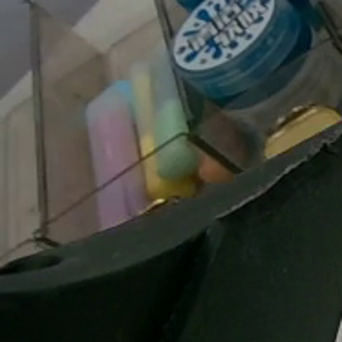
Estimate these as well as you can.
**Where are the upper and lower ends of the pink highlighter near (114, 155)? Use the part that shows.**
(105, 86) and (124, 224)

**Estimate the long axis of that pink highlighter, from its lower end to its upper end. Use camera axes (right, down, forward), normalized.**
(-0.15, -0.65, 0.75)

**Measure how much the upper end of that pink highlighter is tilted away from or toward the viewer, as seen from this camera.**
away from the viewer by 50 degrees

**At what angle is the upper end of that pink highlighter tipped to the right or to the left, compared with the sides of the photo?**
to the left by 8 degrees

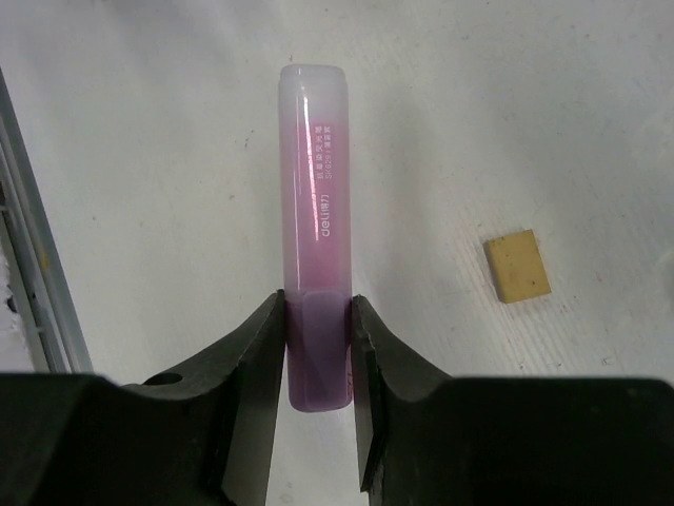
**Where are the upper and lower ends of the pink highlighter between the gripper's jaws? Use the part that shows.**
(310, 64) and (322, 412)

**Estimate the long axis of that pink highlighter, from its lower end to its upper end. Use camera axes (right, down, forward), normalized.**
(-0.03, -1.00, 0.00)

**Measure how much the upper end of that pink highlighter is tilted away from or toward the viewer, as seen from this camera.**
away from the viewer by 2 degrees

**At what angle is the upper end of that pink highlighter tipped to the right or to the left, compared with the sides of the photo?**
to the left by 2 degrees

